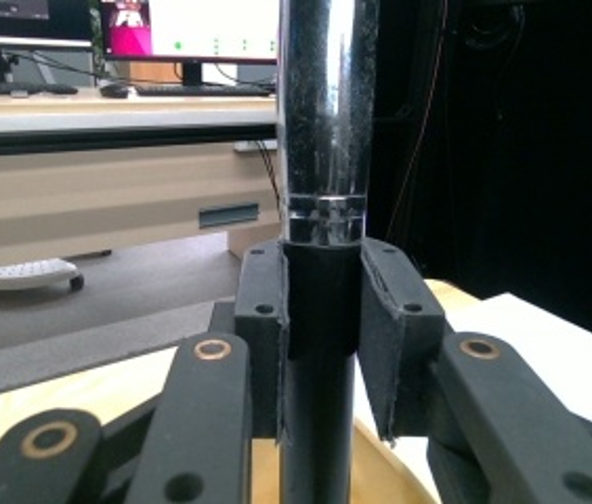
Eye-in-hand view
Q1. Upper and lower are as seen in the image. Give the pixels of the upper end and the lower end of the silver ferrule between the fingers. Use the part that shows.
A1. (333, 0) and (321, 245)

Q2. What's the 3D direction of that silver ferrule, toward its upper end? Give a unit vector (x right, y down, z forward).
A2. (0.04, -0.97, -0.25)

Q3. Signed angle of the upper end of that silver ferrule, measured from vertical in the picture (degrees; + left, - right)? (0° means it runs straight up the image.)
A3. -3

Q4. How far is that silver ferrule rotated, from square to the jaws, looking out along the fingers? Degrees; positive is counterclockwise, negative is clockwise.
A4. -1

